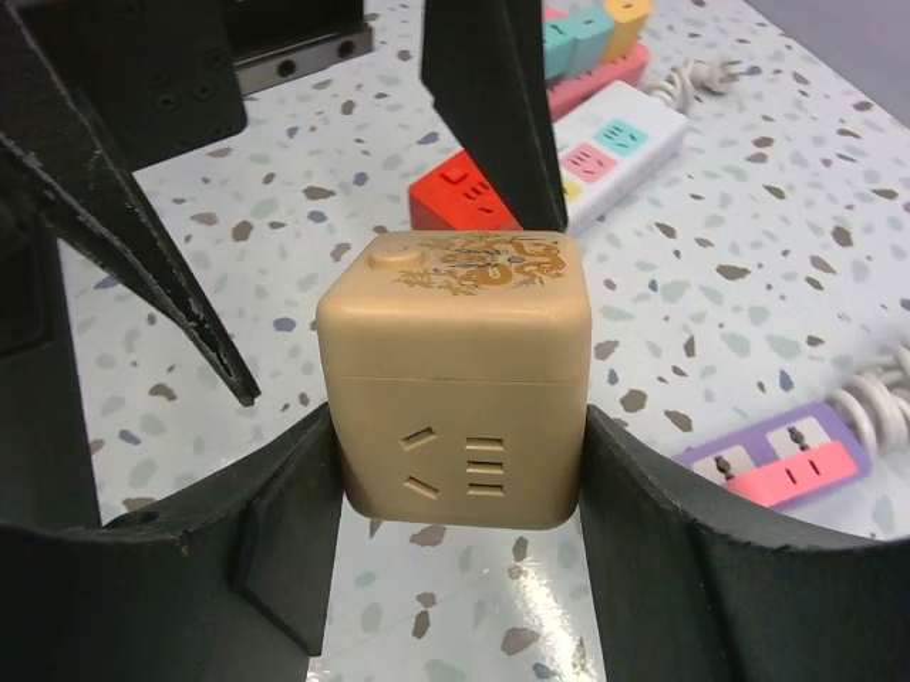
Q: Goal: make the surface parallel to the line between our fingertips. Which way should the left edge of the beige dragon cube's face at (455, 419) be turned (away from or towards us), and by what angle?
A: Turn it 6 degrees towards us
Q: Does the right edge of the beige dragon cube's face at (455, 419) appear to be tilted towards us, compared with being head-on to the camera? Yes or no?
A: Yes
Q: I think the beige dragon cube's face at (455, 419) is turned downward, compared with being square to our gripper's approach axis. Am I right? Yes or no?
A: No
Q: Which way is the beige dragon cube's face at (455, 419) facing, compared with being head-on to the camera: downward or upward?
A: Down
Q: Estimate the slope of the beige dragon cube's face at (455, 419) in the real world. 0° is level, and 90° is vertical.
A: 58 degrees
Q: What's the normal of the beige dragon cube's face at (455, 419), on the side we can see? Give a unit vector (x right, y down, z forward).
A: [-0.13, 0.45, -0.88]
